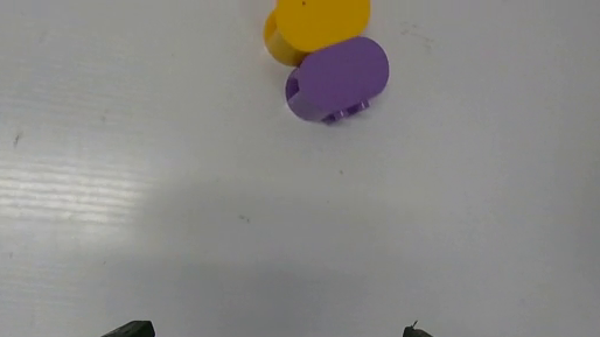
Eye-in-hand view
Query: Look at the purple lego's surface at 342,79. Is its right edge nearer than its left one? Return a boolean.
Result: false
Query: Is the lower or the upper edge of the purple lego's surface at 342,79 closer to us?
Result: the lower edge
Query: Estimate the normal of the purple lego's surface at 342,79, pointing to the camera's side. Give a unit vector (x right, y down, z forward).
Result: (0.29, -0.09, -0.95)
